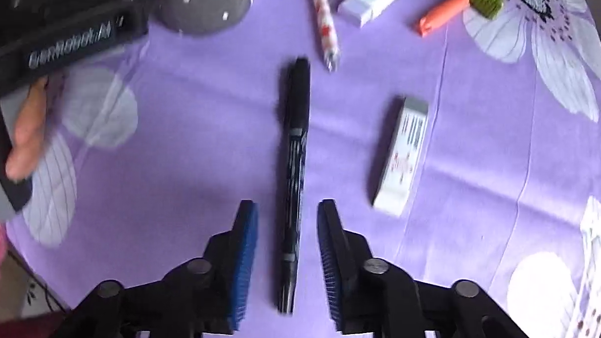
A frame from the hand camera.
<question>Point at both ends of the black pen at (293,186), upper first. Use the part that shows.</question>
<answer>(299,57) and (286,313)</answer>
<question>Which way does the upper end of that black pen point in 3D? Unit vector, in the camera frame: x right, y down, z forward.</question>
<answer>(0.04, -0.96, 0.27)</answer>
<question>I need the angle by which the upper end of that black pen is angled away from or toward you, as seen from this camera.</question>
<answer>Away from me by 15 deg.</answer>
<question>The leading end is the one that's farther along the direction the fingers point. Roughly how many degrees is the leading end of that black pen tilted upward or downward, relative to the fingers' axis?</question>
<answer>Upward by 52 deg.</answer>
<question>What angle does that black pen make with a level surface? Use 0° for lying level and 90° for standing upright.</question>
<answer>1 deg.</answer>
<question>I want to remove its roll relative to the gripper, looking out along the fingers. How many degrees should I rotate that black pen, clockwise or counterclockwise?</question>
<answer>Turn it counterclockwise by 4 deg.</answer>
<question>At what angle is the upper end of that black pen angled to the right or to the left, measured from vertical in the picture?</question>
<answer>To the right by 3 deg.</answer>
